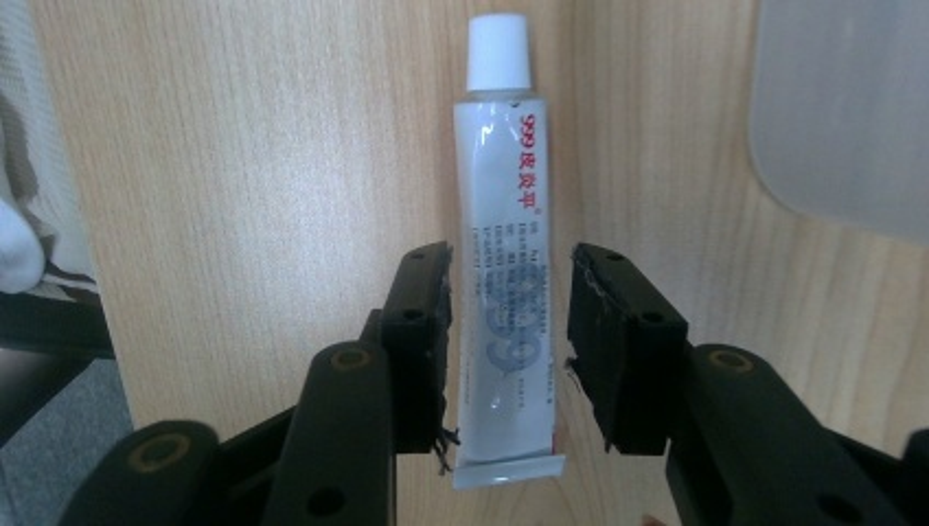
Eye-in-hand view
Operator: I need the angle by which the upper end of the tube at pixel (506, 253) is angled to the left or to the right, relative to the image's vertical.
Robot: Left by 1 degree.
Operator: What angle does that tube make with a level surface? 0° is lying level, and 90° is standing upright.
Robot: 4 degrees.
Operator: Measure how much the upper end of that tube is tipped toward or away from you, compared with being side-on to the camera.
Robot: Toward by 22 degrees.
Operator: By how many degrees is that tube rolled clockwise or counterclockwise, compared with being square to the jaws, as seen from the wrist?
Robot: CCW by 3 degrees.
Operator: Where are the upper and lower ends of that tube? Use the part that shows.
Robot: (501, 14) and (511, 488)
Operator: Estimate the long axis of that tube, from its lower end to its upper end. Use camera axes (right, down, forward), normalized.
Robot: (-0.05, -0.95, -0.32)
